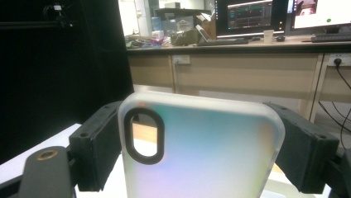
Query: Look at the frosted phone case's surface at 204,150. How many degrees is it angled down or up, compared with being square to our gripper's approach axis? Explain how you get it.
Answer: Normal (right, down, forward): x=-0.11, y=0.36, z=-0.93
Fingers: x=0.00, y=-0.31, z=0.95
Result: 3° down
